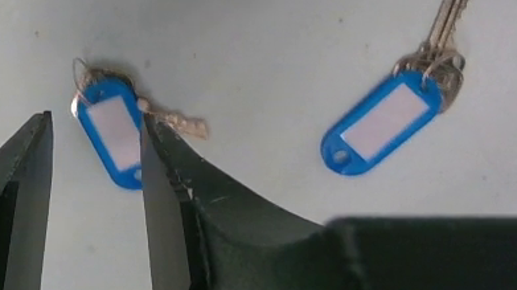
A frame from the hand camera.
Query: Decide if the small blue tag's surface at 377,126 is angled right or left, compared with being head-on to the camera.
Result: Right.
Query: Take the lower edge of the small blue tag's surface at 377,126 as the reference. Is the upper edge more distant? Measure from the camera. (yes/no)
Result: No.
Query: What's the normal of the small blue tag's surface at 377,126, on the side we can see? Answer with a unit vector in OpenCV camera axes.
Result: x=0.15, y=0.37, z=-0.92
